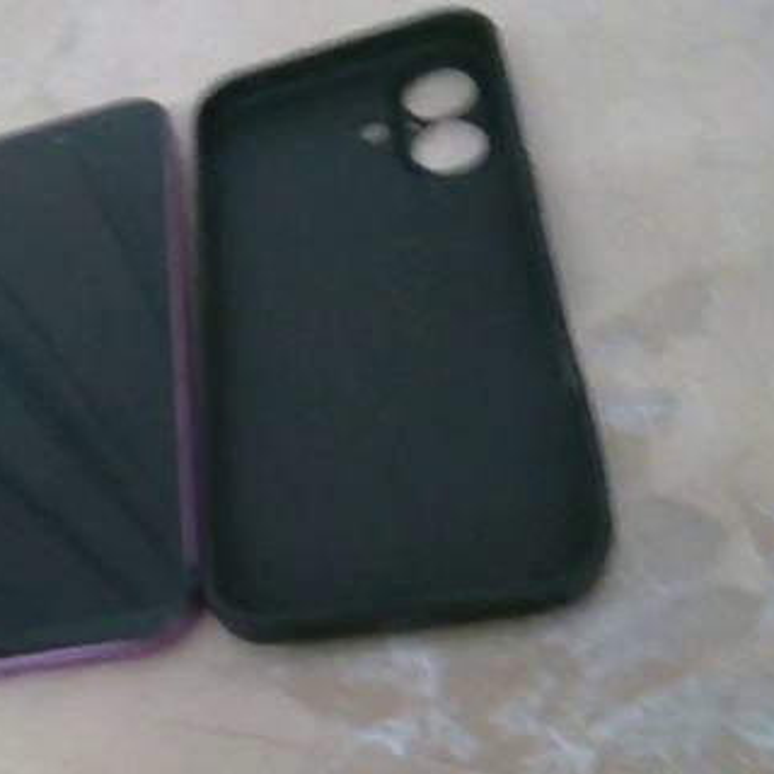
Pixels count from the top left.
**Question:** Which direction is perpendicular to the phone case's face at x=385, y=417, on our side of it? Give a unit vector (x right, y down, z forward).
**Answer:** (-0.08, -0.63, -0.77)

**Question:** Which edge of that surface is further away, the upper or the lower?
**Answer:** the upper edge

